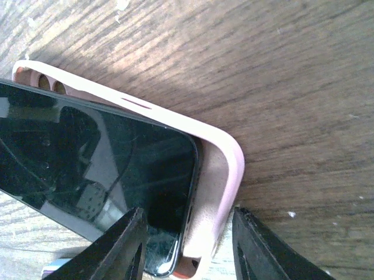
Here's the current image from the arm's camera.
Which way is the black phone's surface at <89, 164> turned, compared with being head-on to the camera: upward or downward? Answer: down
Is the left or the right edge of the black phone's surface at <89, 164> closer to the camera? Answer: right
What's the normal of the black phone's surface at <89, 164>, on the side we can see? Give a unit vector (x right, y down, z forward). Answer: (-0.40, 0.18, -0.90)
